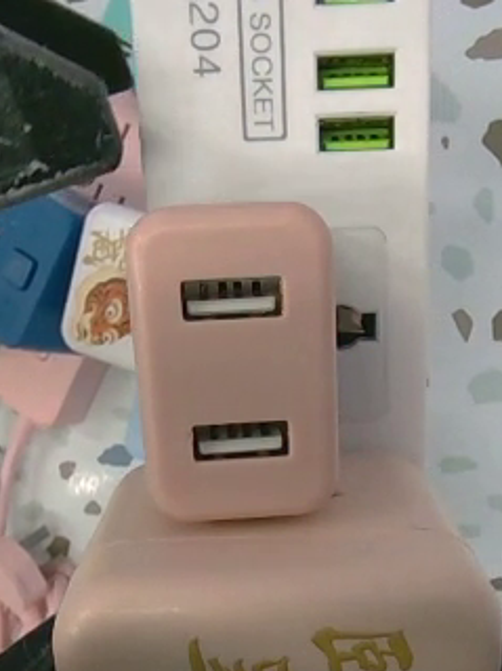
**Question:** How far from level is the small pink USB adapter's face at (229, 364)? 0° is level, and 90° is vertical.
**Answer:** 26°

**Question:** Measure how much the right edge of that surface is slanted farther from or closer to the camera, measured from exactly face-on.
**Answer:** 0°

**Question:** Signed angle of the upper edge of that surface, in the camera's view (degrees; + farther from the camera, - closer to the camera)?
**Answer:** -6

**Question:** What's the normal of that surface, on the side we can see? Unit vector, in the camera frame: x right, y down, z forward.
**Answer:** (0.03, 0.08, -1.00)

